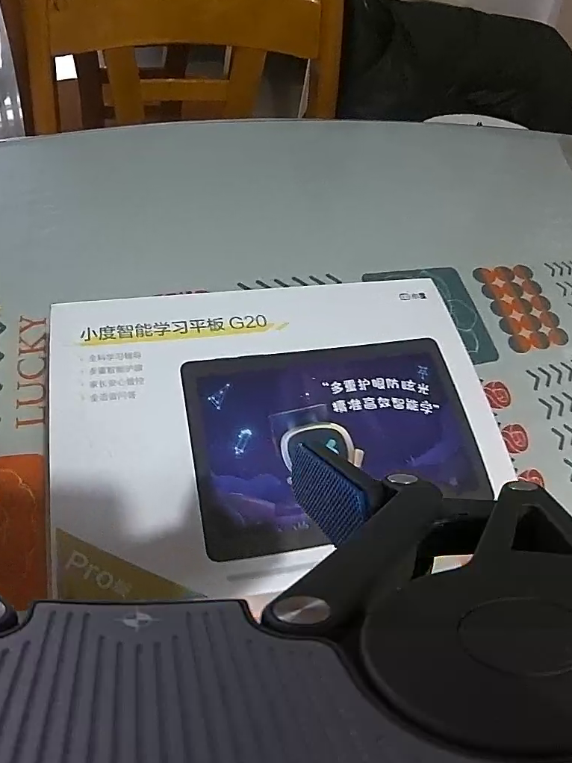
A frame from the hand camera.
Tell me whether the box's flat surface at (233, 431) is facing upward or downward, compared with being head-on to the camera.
upward
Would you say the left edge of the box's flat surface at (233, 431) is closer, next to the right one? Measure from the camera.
yes
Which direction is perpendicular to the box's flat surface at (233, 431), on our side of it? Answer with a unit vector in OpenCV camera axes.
(0.20, -0.52, -0.83)
